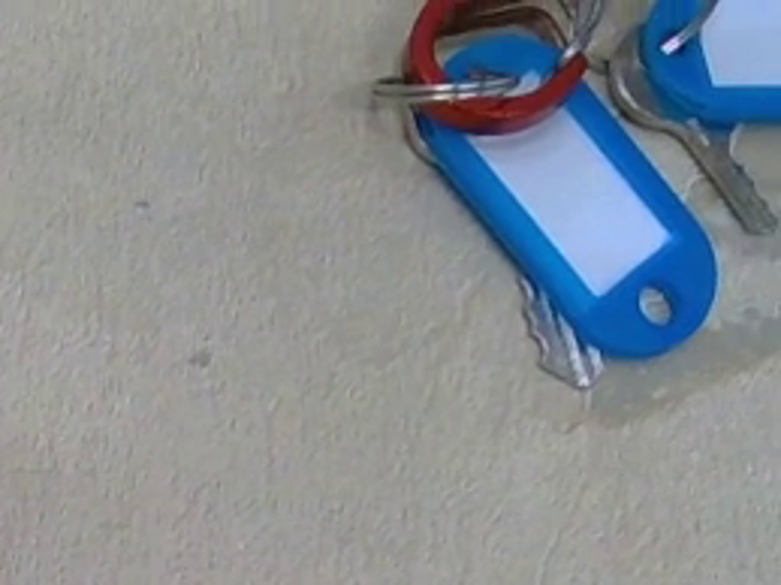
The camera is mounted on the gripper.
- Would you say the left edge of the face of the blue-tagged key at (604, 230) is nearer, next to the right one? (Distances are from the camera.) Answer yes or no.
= Yes.
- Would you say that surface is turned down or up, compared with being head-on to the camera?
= Up.
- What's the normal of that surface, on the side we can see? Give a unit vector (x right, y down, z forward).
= x=0.42, y=-0.38, z=-0.83
